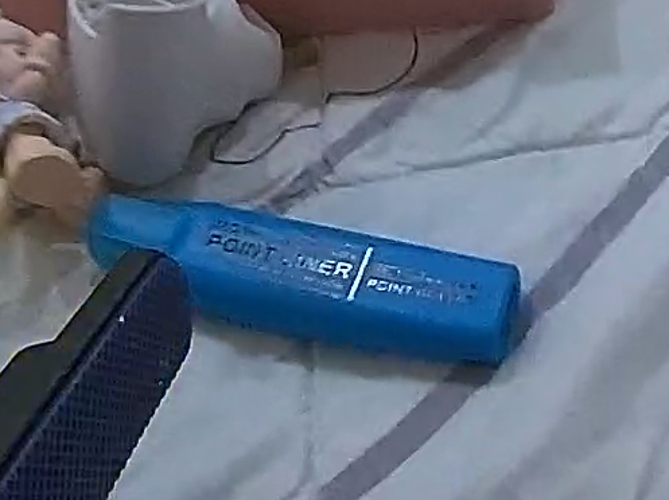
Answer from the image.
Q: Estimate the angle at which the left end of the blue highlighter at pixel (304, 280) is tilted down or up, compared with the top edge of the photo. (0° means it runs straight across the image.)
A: 16 degrees up
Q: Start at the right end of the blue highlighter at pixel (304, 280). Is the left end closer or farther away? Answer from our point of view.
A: farther away
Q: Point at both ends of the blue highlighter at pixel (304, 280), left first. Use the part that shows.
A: (92, 210) and (521, 335)
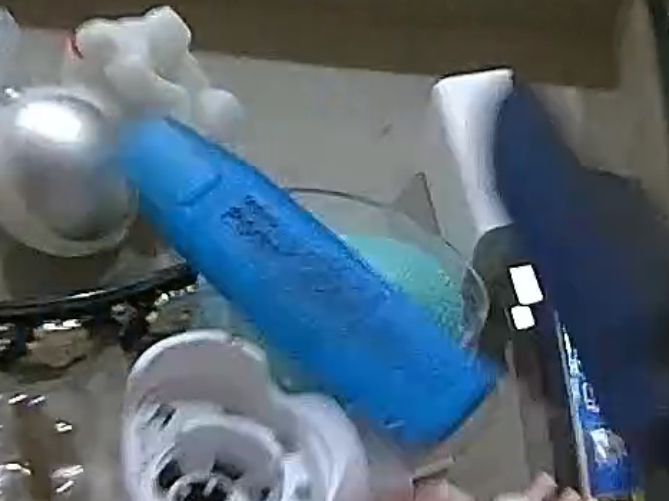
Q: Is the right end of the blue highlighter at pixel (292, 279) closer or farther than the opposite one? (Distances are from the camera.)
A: closer
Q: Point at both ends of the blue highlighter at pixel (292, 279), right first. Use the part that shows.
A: (460, 424) and (131, 124)
